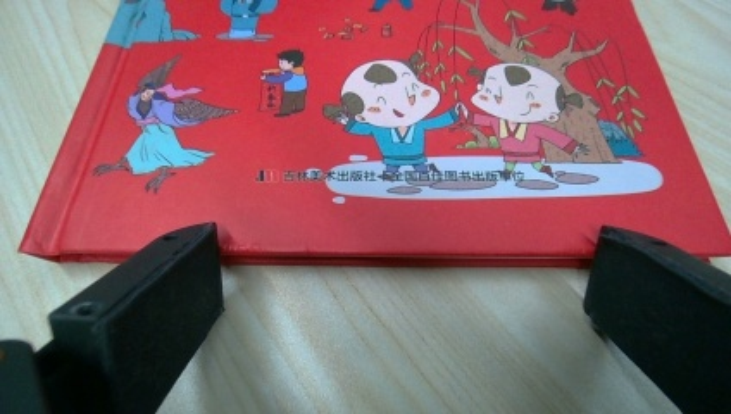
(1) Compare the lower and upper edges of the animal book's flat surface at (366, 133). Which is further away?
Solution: The upper edge.
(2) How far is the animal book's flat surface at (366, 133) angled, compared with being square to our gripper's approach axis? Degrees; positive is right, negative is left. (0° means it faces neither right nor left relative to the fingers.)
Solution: -2
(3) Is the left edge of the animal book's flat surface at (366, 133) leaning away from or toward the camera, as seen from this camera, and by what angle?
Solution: 1° away from the camera.
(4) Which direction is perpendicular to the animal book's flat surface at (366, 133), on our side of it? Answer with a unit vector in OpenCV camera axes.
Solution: (-0.01, -0.43, -0.90)
